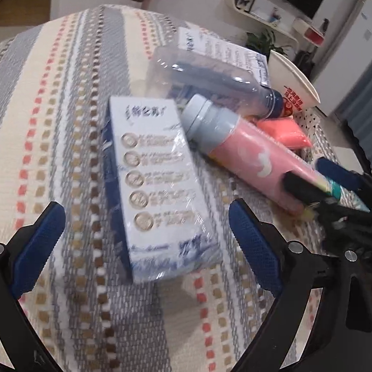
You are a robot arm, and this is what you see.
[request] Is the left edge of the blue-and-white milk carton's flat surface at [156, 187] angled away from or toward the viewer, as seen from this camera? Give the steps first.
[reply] Normal (right, down, forward): (0.39, -0.40, -0.83)
Result: toward
